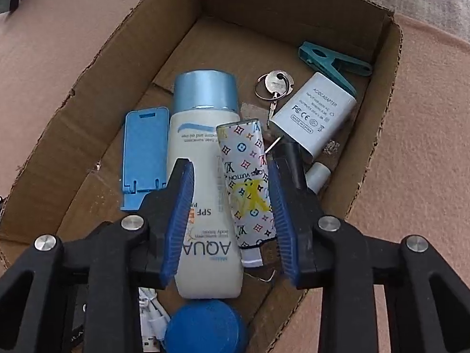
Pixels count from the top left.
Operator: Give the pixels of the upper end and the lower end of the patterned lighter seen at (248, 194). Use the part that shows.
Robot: (238, 121) and (258, 267)
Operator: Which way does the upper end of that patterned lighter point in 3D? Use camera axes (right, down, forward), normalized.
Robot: x=-0.14, y=-0.99, z=-0.02
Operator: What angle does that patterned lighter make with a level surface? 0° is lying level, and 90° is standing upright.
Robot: 13°
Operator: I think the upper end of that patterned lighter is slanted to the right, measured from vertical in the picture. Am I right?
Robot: No
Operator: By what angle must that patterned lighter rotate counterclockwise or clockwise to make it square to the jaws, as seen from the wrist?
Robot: Turn it clockwise by 9°
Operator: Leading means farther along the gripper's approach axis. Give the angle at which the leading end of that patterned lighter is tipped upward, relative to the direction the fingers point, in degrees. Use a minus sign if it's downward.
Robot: 59
